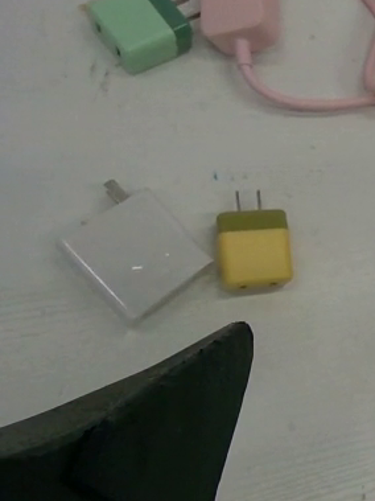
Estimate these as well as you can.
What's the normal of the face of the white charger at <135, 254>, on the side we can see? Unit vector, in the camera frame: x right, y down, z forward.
x=-0.02, y=-0.25, z=-0.97
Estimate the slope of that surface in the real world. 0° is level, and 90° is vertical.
1°
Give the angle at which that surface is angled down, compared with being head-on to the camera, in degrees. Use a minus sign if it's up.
-14
